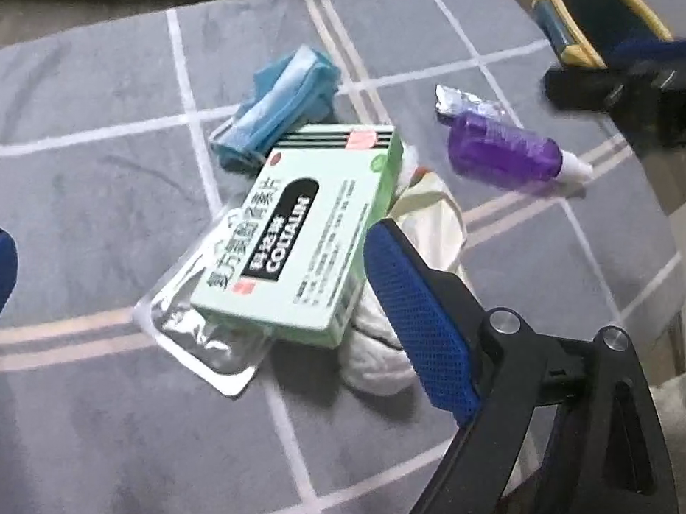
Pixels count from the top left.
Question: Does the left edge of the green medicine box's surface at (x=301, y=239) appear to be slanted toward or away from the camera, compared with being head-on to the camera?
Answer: away

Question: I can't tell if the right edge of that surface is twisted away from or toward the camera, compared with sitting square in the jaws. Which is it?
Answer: toward

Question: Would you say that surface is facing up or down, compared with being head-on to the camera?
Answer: up

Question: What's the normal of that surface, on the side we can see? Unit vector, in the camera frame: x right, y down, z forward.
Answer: x=-0.21, y=-0.58, z=-0.79

